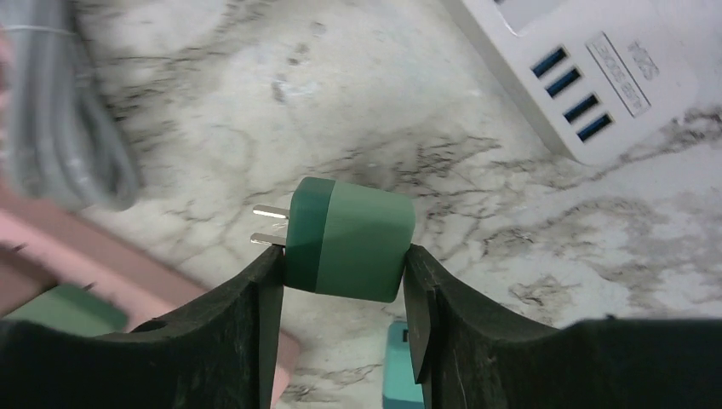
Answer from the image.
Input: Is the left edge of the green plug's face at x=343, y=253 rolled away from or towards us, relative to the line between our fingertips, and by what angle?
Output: 0 degrees
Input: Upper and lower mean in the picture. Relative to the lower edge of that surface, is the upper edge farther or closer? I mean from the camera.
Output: closer
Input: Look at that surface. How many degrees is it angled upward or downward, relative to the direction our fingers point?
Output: 35 degrees up
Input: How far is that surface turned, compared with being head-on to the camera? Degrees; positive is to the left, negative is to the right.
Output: 3
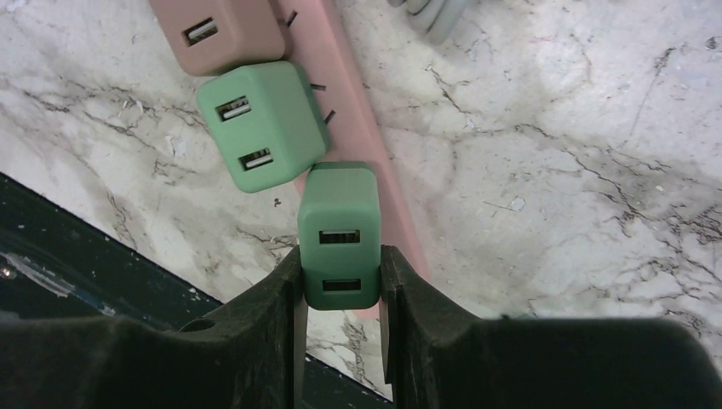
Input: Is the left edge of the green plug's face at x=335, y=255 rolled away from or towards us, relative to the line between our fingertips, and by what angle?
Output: 1 degree towards
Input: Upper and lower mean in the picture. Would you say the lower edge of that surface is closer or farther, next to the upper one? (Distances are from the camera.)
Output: farther
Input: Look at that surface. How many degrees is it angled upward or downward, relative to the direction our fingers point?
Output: 28 degrees up
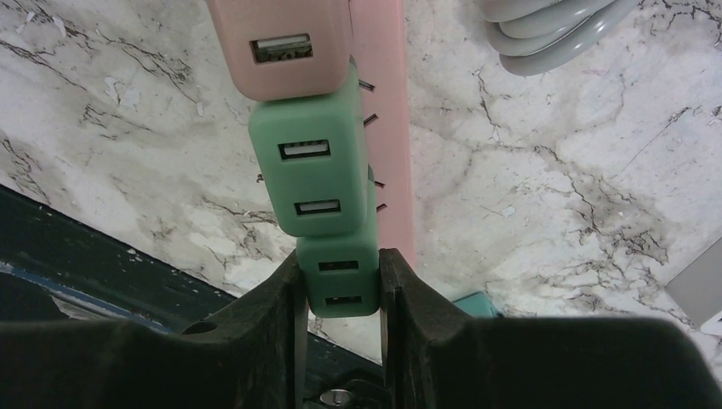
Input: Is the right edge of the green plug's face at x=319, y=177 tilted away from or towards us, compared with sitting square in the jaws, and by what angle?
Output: 0 degrees
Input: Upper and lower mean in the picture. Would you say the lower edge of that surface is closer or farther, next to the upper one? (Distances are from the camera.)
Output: farther
